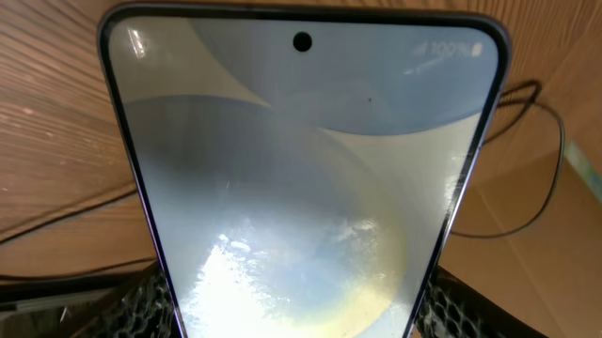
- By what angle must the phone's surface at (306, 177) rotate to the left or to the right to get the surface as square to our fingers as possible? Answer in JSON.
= {"turn": "right", "degrees": 2}
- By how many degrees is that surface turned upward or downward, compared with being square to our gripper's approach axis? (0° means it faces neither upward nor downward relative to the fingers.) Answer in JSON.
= {"direction": "down", "degrees": 2}
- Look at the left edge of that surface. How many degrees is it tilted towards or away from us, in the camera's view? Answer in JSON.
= {"direction": "away", "degrees": 2}
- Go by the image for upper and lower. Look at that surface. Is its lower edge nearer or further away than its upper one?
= Further away
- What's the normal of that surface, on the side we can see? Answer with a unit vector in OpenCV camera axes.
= x=-0.04, y=0.47, z=-0.88
